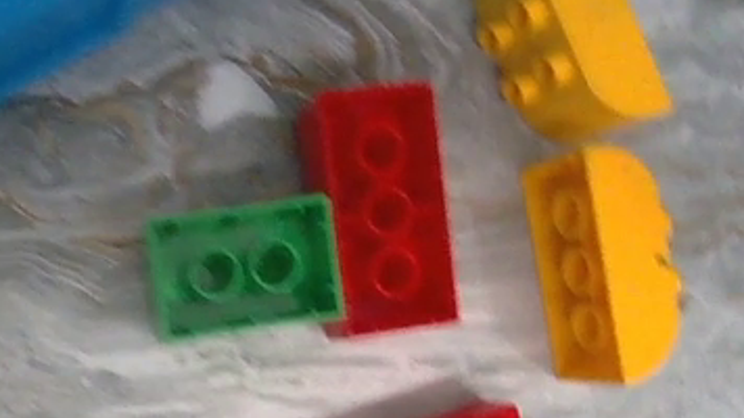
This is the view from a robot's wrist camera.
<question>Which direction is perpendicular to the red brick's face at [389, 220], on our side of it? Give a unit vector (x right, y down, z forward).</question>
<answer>(0.28, -0.12, -0.95)</answer>
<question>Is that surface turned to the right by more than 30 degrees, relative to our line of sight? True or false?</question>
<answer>false</answer>
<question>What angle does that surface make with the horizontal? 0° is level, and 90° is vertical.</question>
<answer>5 degrees</answer>
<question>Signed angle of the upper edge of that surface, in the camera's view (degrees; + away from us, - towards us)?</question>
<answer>7</answer>
